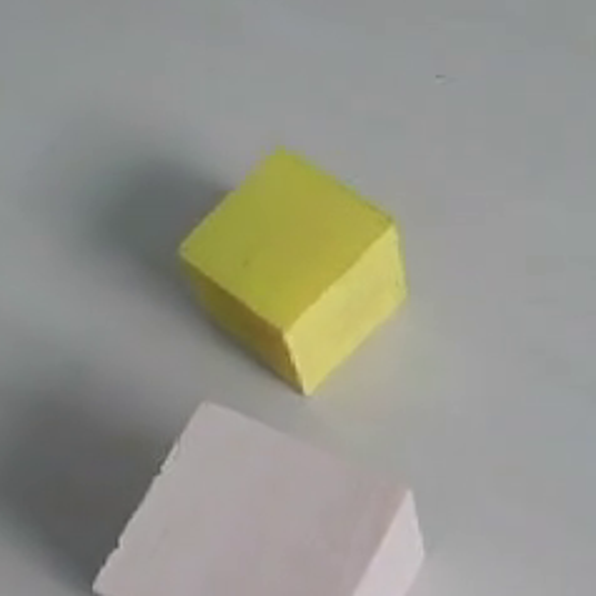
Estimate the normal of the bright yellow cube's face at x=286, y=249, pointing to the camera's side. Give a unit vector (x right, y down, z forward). [-0.18, -0.48, -0.86]
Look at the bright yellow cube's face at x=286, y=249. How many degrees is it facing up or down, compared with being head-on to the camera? up by 31 degrees
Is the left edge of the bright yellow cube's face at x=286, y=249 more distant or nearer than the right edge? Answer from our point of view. more distant
